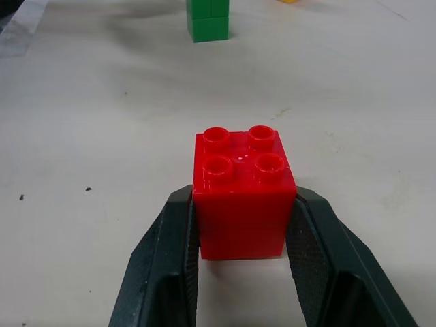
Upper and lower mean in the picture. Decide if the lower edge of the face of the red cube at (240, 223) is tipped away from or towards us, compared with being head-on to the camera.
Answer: Away
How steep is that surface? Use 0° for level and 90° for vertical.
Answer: 82 degrees
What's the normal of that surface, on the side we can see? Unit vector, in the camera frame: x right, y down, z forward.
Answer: [0.06, 0.64, -0.76]
